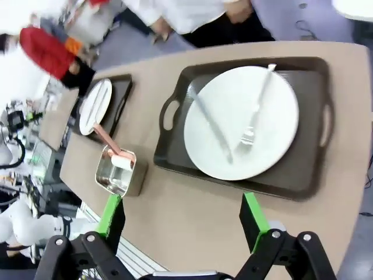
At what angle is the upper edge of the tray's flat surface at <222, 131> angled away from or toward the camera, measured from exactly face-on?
away by 21°
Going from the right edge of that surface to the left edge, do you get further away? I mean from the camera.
yes
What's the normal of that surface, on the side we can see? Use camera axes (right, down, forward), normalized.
[-0.52, -0.30, -0.80]
